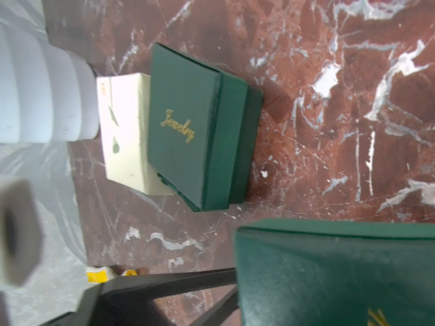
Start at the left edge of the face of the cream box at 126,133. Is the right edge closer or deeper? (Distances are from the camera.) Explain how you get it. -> Normal (right, down, forward): x=-0.86, y=-0.02, z=-0.51
Result: Closer.
